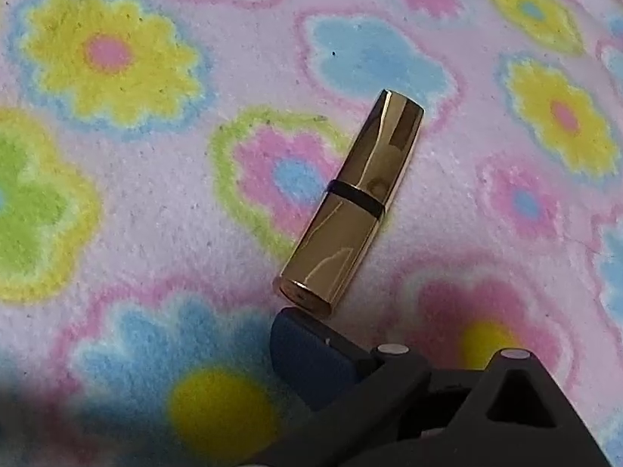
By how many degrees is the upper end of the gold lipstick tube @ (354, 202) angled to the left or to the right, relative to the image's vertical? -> 26 degrees to the right
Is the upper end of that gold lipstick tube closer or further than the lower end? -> Further
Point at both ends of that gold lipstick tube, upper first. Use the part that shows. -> (402, 96) and (299, 306)
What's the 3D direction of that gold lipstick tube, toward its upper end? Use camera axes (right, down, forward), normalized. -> x=0.45, y=-0.80, z=0.40
